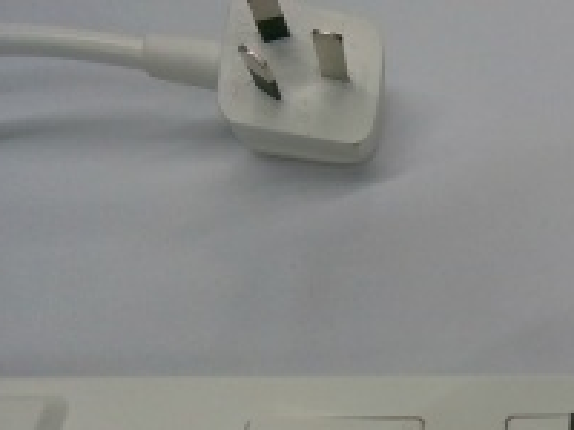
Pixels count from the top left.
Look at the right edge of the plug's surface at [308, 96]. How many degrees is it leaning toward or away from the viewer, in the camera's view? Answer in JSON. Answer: {"direction": "toward", "degrees": 6}
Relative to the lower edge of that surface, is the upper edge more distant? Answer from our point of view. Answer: Yes
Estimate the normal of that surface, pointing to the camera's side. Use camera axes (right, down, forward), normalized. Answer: [-0.15, -0.14, -0.98]
